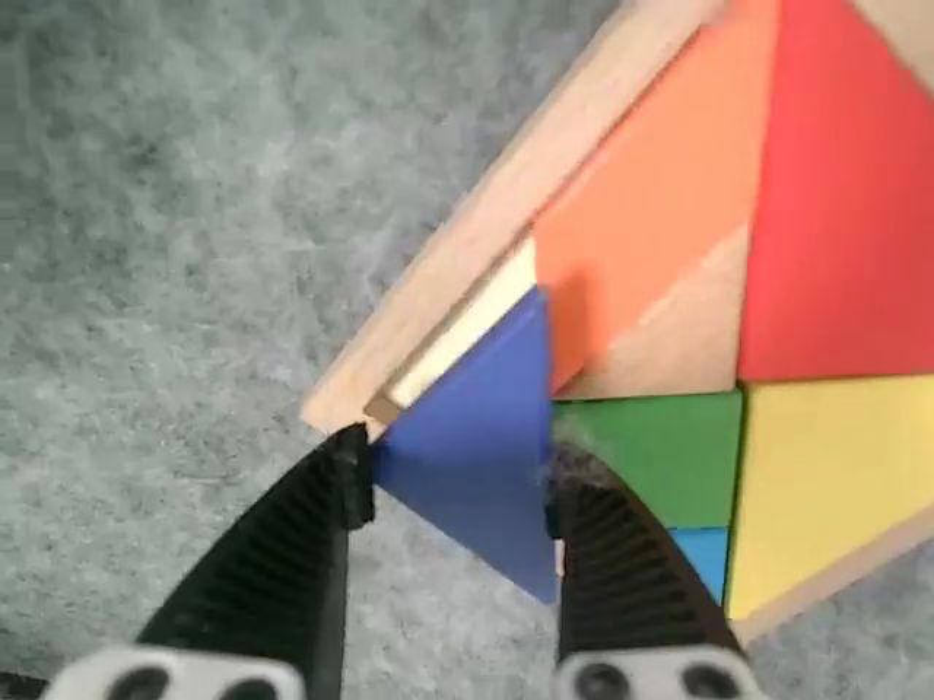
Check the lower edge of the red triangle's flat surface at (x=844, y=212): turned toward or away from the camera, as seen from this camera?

Away from the camera

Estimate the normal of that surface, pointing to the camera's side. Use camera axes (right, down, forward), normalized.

[-0.09, 0.51, -0.85]

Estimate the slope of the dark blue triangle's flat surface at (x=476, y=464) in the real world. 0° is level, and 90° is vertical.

5°

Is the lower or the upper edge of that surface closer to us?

The upper edge

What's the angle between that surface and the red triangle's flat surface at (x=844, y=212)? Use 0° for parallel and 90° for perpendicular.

5°

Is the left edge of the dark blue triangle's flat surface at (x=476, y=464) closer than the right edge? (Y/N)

N

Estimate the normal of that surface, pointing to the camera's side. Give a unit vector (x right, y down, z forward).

[-0.17, 0.49, -0.85]

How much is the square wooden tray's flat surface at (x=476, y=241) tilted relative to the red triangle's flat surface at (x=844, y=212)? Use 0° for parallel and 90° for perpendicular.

3°

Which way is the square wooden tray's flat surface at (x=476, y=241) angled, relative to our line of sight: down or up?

Down

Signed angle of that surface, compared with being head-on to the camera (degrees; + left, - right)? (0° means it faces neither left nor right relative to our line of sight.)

6

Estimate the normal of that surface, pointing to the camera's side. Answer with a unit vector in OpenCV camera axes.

[-0.11, 0.47, -0.88]

